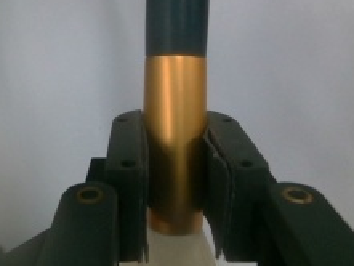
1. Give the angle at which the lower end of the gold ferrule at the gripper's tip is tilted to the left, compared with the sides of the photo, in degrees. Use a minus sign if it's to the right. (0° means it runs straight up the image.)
-1
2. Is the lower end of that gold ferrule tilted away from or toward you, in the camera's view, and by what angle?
away by 28°
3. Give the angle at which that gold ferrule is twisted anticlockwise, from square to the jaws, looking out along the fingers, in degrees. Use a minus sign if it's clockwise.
4
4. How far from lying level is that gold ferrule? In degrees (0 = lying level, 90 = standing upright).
45°
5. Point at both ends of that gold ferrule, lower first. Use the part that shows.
x=178, y=233 and x=174, y=56
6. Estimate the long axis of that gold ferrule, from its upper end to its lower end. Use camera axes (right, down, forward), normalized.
(0.02, 0.91, 0.42)
